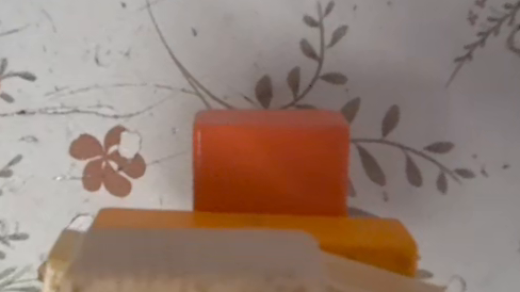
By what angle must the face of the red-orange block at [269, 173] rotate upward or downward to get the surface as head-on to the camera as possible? Turn it 11° up
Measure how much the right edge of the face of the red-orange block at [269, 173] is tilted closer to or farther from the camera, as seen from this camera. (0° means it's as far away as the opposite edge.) 2° farther
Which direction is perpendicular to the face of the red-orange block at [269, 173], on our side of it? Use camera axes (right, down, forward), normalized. (0.02, 0.16, -0.99)
